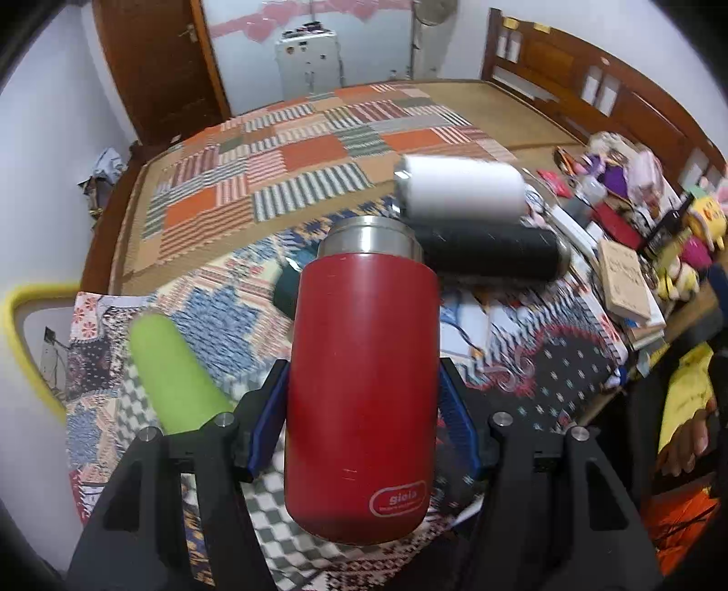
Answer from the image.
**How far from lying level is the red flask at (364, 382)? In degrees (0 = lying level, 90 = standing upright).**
10 degrees

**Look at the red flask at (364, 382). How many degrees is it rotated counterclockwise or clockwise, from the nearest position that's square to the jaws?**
Clockwise by 4 degrees

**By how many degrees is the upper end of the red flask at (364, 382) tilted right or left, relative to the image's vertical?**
Right by 3 degrees

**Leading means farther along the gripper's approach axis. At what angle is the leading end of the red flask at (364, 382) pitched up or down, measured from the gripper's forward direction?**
Up by 55 degrees

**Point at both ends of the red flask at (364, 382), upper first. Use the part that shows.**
(373, 216) and (354, 545)

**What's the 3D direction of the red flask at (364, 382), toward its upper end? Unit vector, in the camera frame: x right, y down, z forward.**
[0.06, -0.94, 0.33]

